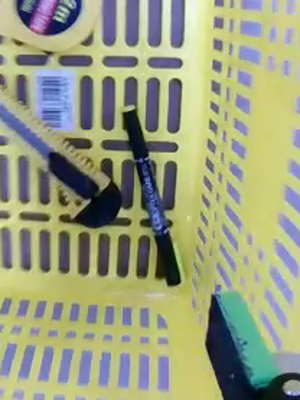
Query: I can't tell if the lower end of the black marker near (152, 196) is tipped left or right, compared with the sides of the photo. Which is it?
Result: Right
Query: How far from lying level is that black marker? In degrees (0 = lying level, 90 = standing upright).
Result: 1 deg
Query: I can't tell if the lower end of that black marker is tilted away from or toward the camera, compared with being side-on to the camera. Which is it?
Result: Away
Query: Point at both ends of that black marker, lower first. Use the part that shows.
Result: (174, 285) and (127, 108)
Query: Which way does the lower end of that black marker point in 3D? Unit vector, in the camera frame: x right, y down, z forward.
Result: [0.24, 0.90, 0.36]
